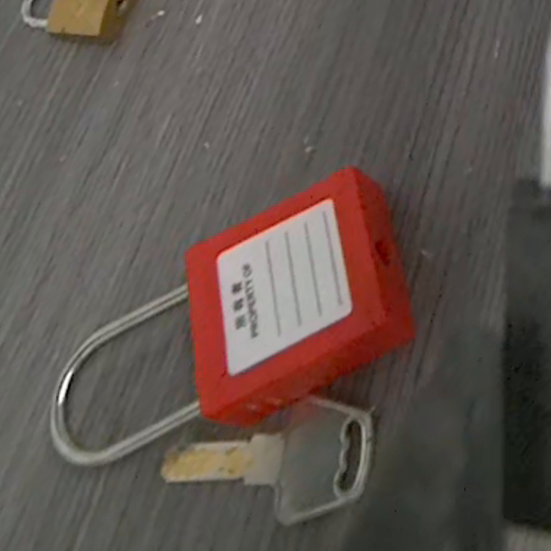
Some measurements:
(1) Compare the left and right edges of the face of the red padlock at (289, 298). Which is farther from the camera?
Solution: the left edge
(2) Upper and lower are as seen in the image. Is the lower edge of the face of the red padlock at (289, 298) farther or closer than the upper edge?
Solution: closer
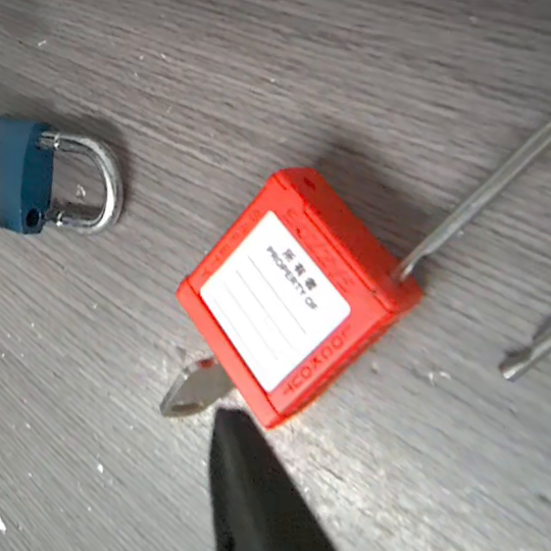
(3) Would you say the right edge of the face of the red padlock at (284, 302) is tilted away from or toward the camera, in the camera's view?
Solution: toward the camera
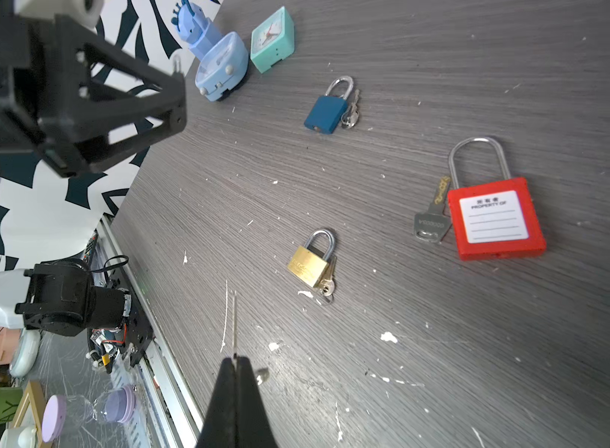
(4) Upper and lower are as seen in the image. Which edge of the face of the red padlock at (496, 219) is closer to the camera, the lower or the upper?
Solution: the lower edge
